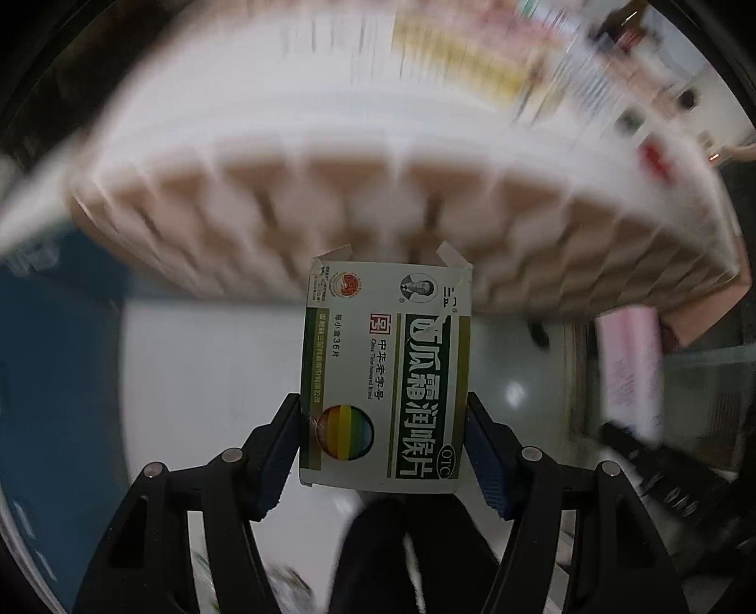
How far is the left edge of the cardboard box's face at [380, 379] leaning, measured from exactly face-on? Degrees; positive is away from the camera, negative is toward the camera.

1

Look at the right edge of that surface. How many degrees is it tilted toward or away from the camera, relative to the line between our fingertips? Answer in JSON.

{"direction": "toward", "degrees": 2}

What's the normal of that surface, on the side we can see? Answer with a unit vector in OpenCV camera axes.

[-0.03, -0.17, -0.98]

